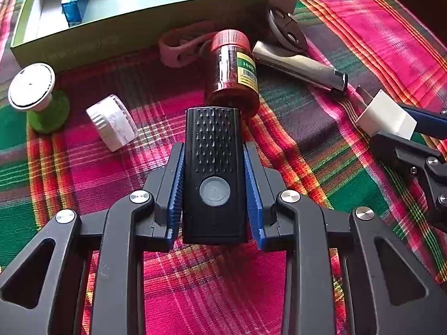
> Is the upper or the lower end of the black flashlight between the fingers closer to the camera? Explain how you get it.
Ends: upper (210, 106); lower (216, 245)
Axis, lower to upper (right, down, forward): (-0.06, -0.97, 0.24)
Result: The lower end
